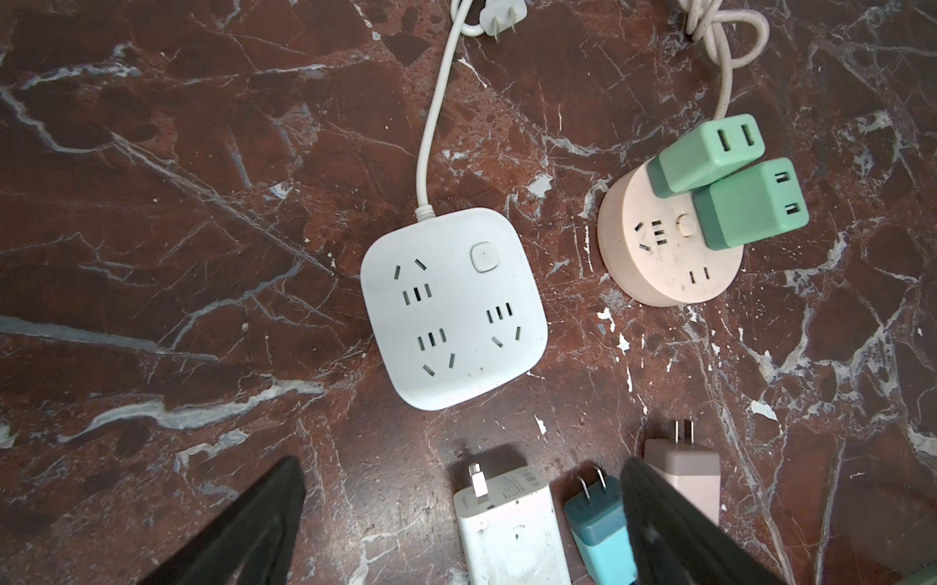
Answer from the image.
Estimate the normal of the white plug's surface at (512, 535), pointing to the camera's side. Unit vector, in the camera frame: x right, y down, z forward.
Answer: x=0.21, y=-0.11, z=-0.97
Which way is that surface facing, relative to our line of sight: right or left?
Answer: right
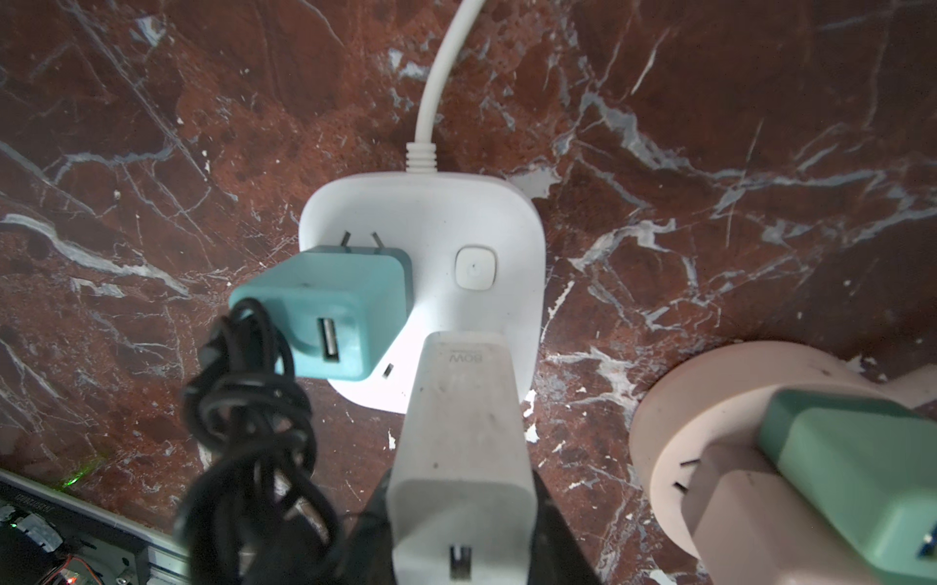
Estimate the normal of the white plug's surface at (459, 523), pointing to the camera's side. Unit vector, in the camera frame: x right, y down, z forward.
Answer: x=0.00, y=0.35, z=-0.94
